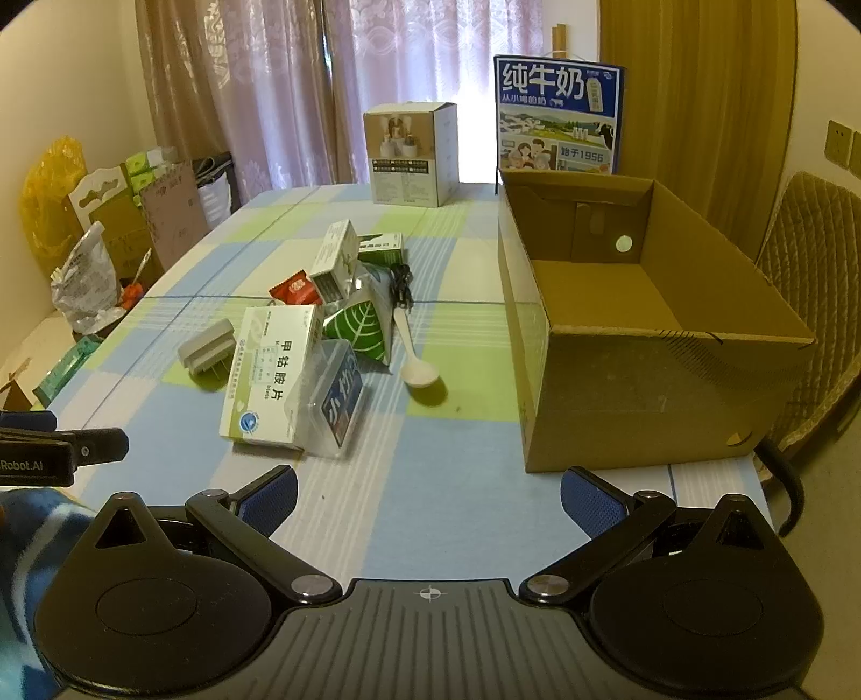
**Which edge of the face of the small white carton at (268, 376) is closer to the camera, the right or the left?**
right

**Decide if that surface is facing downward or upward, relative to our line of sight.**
up

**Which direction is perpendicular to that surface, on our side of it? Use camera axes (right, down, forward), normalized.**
x=-0.09, y=-0.39, z=-0.91

